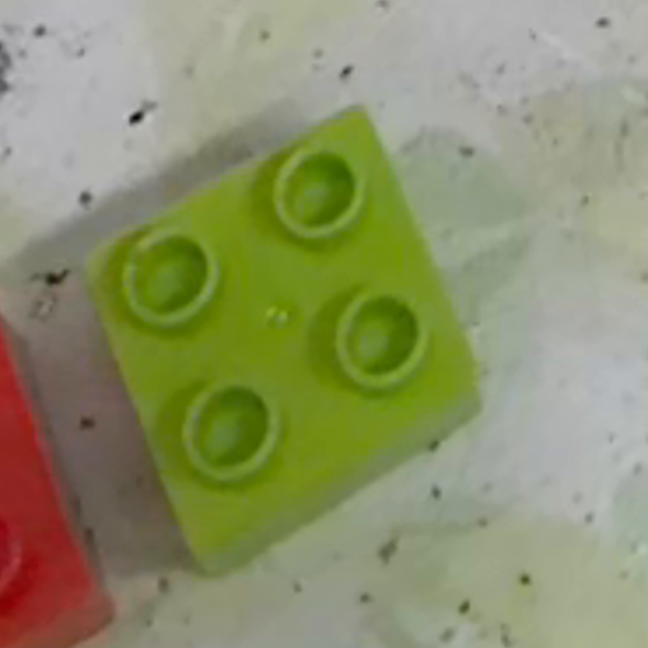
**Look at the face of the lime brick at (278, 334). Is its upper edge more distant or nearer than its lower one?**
more distant

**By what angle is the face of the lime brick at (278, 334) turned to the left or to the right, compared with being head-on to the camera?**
left by 7°

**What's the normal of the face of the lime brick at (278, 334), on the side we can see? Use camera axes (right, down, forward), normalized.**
[-0.11, -0.15, -0.98]

